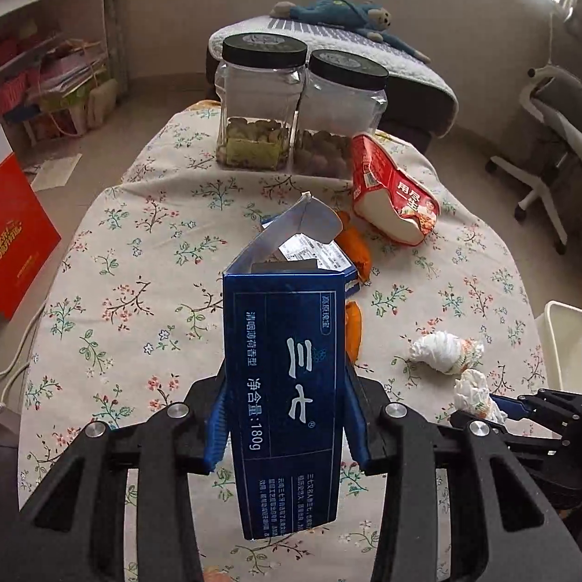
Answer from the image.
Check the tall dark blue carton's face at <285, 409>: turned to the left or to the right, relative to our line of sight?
Right.
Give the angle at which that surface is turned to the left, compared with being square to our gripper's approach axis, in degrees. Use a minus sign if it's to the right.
-10
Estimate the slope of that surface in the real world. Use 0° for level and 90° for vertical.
26°.
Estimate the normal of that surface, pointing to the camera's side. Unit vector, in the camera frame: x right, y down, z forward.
[0.19, -0.04, -0.98]
